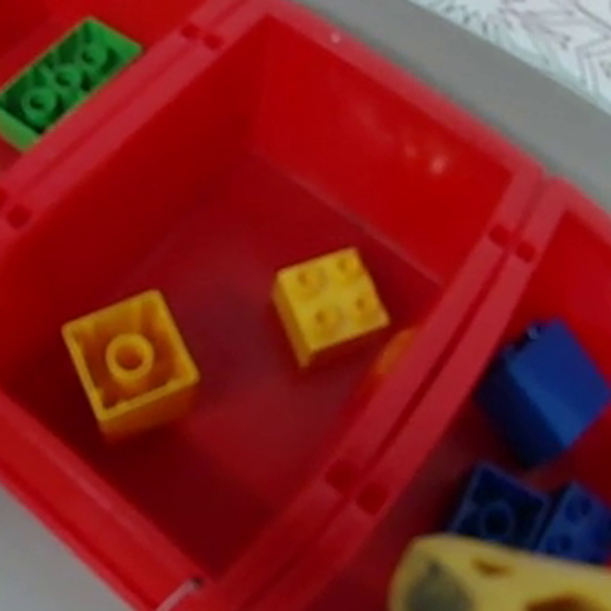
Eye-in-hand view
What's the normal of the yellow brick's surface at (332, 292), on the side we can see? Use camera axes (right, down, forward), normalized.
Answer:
[0.11, -0.39, -0.91]
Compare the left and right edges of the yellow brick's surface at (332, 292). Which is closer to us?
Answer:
The left edge
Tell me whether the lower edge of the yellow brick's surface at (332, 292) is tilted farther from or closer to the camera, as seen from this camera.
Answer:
Closer to the camera
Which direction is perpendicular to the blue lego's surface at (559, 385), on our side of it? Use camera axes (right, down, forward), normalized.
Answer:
[0.17, -0.38, -0.91]
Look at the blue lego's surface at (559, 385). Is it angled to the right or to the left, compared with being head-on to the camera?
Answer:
To the right
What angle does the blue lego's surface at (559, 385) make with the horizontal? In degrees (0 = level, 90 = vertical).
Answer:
2°
